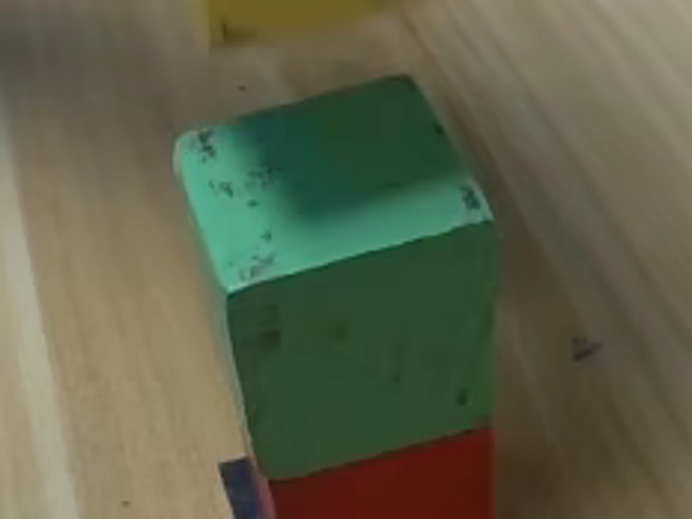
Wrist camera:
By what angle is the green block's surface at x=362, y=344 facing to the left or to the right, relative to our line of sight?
18 degrees right.
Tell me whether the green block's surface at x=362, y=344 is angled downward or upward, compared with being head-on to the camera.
Down.
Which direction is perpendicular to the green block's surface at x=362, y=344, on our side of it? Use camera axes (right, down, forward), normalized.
(0.24, 0.54, -0.81)
